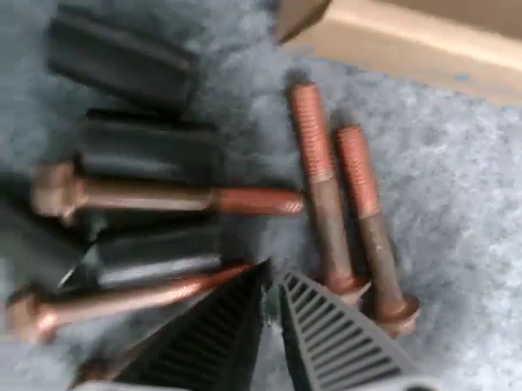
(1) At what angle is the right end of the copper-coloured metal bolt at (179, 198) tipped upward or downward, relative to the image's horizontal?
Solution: downward by 3°
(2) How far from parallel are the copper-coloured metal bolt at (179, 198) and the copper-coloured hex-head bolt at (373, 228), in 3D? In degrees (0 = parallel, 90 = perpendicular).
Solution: 68°
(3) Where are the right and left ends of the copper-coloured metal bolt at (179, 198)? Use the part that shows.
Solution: (303, 203) and (33, 191)
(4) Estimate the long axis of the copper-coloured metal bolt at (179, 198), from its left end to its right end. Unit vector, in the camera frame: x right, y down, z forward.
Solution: (0.96, 0.05, 0.29)
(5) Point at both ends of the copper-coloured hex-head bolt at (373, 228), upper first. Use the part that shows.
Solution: (347, 126) and (399, 335)
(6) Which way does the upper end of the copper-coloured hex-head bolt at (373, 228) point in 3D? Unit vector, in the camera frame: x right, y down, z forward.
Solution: (-0.29, -0.94, -0.18)
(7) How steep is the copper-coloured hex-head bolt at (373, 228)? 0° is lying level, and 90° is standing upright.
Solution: 5°
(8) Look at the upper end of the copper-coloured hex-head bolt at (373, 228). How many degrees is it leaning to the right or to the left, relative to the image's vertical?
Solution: to the left by 14°
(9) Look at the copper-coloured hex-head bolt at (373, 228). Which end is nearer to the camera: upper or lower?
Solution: the upper end
